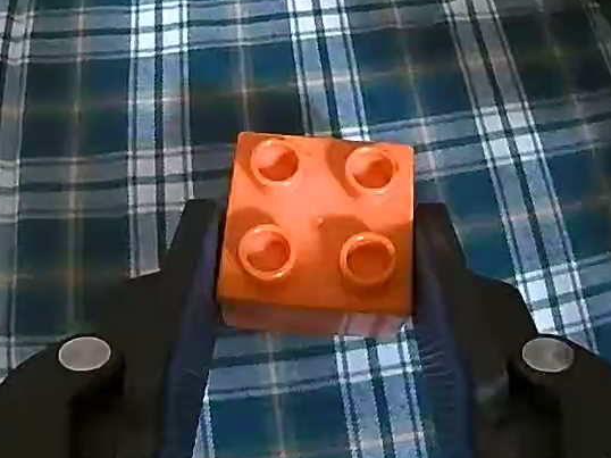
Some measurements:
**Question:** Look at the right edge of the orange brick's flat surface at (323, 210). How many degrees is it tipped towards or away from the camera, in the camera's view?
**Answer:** away by 3°

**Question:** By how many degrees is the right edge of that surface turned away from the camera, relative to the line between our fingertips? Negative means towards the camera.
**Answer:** 1

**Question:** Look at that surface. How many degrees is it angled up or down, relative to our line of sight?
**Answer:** up by 17°

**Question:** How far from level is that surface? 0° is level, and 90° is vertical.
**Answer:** 4°

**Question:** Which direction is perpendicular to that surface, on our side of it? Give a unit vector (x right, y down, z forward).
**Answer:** (0.02, -0.27, -0.96)

